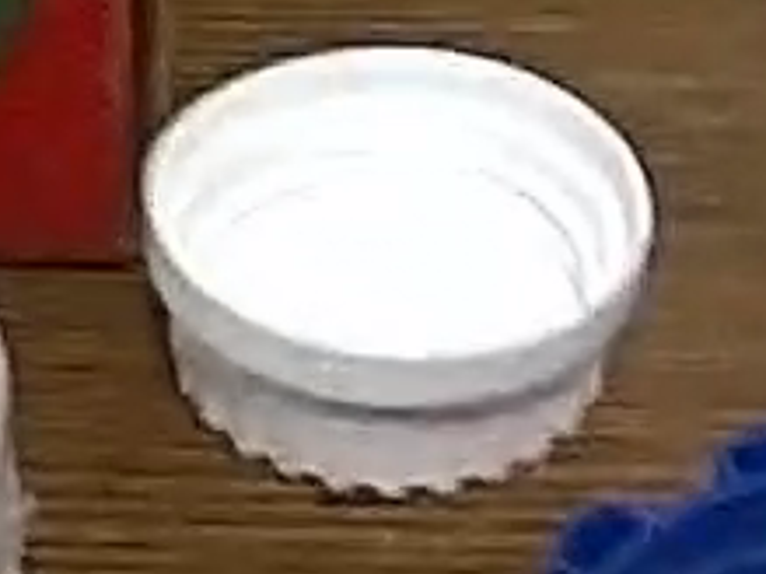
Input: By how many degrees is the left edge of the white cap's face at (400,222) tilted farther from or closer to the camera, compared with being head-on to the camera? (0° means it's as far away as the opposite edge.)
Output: closer by 4°
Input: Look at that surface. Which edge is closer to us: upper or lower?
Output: lower
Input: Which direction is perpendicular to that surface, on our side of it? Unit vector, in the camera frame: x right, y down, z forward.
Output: [0.04, -0.77, -0.64]
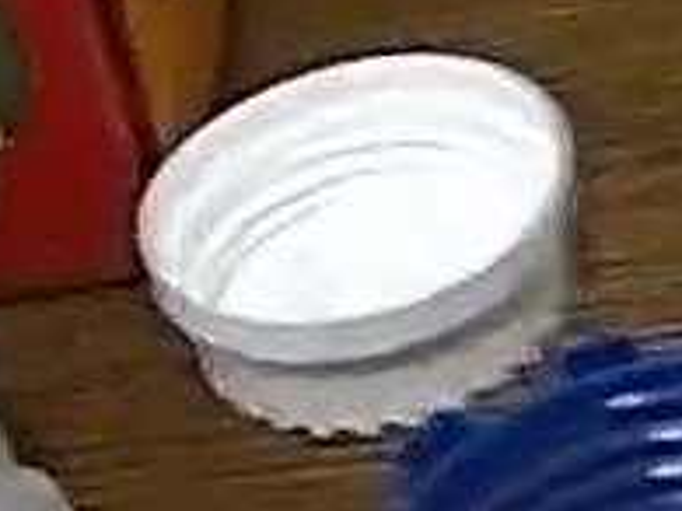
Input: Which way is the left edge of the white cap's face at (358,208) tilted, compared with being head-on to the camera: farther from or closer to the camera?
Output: farther
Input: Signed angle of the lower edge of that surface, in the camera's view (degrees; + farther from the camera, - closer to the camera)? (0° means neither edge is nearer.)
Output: -49
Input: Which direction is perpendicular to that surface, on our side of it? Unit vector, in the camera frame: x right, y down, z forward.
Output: [-0.24, -0.73, -0.65]
